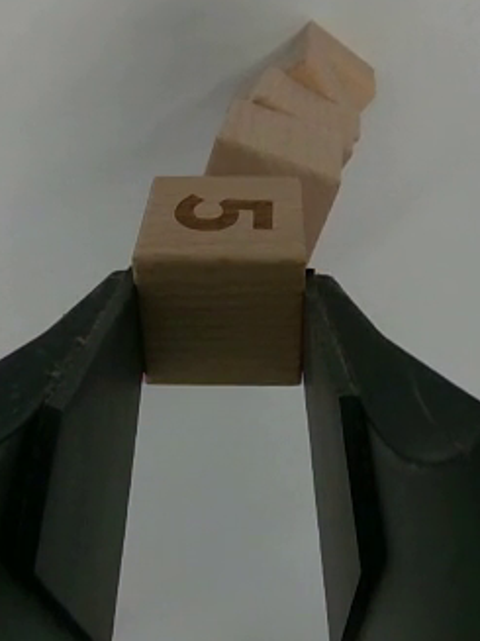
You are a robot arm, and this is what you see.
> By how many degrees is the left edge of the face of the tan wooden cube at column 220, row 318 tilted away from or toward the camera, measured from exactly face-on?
5 degrees away
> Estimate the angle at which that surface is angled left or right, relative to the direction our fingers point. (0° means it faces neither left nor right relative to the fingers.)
2 degrees left
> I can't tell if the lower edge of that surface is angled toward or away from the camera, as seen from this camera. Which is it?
away
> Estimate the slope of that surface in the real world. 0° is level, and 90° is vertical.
5 degrees
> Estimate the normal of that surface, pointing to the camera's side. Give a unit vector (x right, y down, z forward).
x=-0.05, y=0.57, z=-0.82
